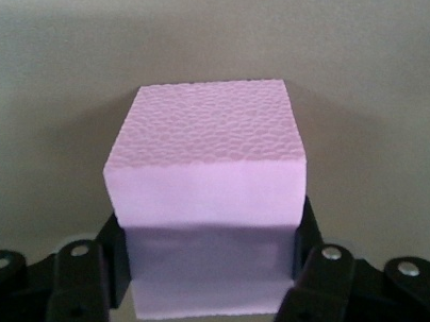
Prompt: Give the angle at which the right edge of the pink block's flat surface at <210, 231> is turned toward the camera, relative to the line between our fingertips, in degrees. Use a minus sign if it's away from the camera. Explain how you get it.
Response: Normal (right, down, forward): [-0.02, 0.55, -0.83]
Line between the fingertips: [1.00, -0.01, -0.07]
Result: -2

